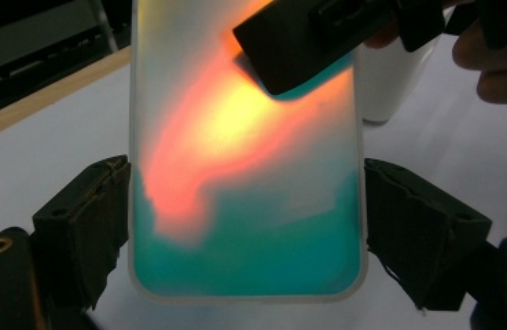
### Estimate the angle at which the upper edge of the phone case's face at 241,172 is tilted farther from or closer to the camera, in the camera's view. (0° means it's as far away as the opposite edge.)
4° farther

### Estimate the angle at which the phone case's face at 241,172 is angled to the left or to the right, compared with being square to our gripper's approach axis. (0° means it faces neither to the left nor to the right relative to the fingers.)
4° left

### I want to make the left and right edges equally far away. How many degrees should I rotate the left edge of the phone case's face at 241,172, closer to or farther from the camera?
turn it 1° farther from the camera

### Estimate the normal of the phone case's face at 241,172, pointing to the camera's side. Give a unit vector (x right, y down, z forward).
x=0.06, y=-0.10, z=-0.99

